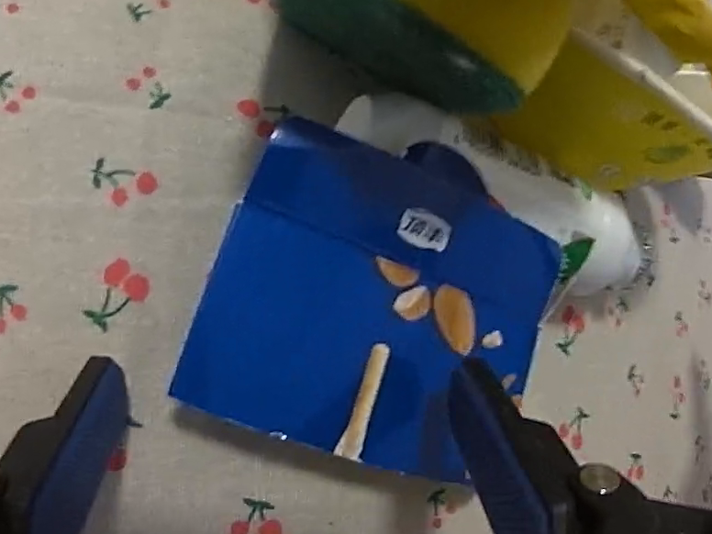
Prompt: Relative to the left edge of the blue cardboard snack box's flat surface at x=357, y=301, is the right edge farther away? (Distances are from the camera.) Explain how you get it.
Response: Normal (right, down, forward): [0.34, -0.03, -0.94]
Result: Yes.

